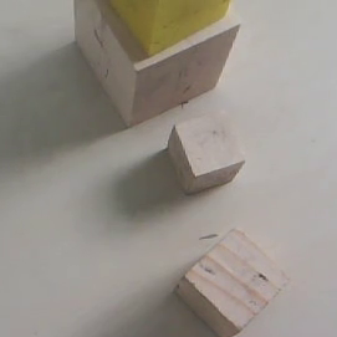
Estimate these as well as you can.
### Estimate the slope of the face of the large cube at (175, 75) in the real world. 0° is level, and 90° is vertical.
90°.

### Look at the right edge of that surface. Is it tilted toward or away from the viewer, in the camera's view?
Away from the viewer.

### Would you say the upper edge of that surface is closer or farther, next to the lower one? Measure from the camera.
Closer.

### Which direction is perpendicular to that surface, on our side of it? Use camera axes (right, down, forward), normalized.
x=0.50, y=0.82, z=-0.28

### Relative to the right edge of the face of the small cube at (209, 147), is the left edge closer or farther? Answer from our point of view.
Closer.

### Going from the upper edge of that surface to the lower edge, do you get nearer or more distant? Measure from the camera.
Nearer.

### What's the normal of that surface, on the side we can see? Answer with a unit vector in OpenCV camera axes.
x=0.12, y=-0.38, z=-0.92

